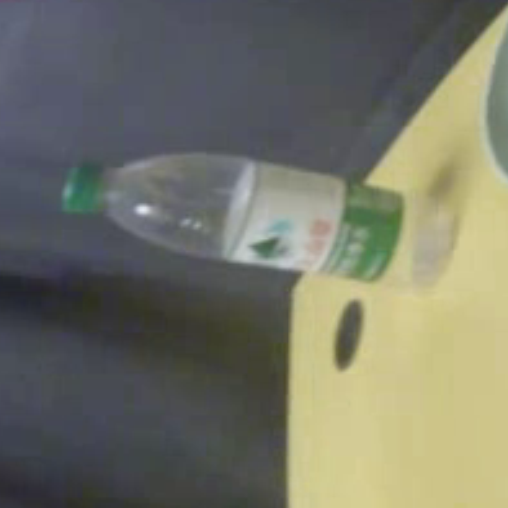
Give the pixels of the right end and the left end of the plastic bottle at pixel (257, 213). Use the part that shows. (448, 254) and (66, 183)
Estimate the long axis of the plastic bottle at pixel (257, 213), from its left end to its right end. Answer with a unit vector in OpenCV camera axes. x=0.97, y=0.23, z=0.08
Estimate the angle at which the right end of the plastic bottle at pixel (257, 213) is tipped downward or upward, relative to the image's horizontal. 10 deg down
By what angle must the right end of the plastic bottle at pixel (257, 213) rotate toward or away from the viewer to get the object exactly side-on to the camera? Turn it 4 deg toward the viewer
